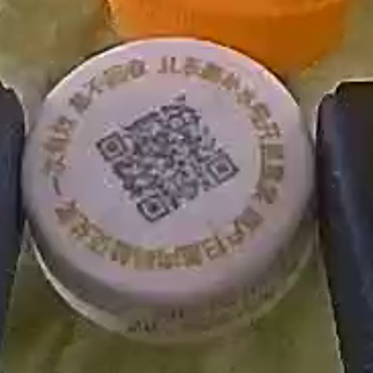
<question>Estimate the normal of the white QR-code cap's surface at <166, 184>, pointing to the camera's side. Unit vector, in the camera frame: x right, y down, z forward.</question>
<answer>x=-0.09, y=-0.30, z=-0.95</answer>
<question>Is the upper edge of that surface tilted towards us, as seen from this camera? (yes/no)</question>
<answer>no</answer>
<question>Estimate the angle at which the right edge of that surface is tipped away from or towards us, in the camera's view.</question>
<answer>towards by 6°</answer>
